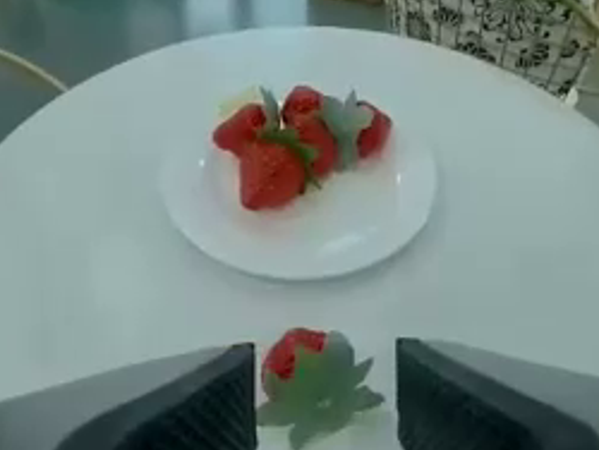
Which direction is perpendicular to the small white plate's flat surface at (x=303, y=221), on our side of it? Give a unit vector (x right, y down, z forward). (0.02, -0.64, -0.77)
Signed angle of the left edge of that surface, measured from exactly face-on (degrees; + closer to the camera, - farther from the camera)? 2
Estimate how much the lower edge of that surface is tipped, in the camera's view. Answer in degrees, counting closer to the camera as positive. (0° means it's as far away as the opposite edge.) 40
